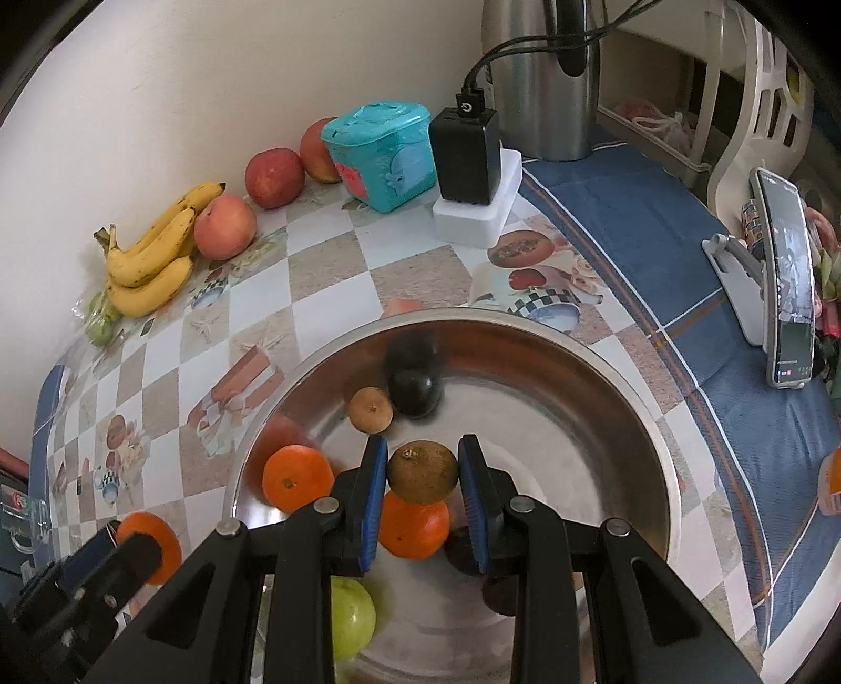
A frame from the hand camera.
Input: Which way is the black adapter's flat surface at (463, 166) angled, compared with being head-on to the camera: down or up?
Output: down
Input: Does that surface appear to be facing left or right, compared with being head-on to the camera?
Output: left
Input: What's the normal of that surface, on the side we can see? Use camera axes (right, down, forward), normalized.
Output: (-0.32, 0.86, -0.39)
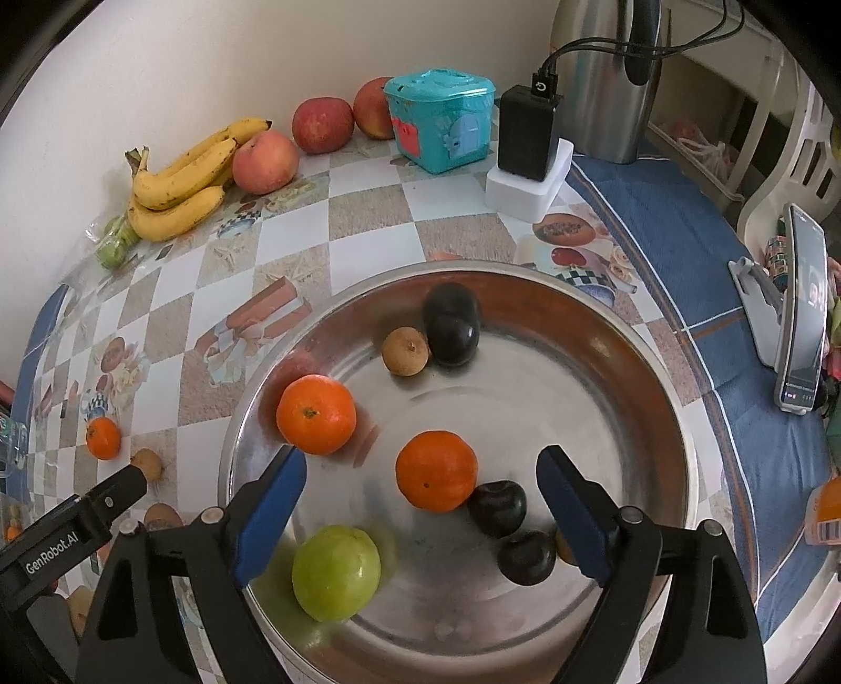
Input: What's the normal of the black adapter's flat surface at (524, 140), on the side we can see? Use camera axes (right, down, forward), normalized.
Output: (-0.47, 0.81, -0.35)
